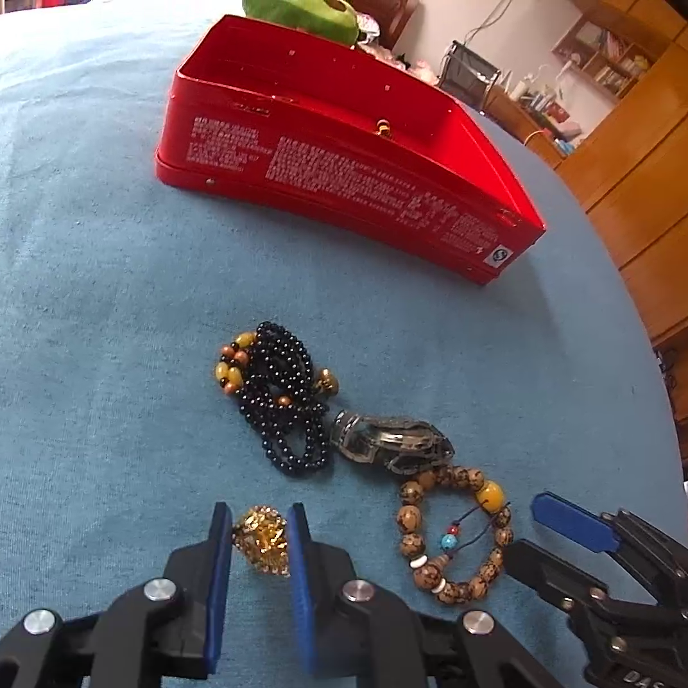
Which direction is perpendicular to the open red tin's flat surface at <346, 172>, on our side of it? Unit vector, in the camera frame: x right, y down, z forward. [0.07, 0.83, -0.56]
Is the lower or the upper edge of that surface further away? Lower.
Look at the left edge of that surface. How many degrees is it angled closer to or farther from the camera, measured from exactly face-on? 7 degrees closer.
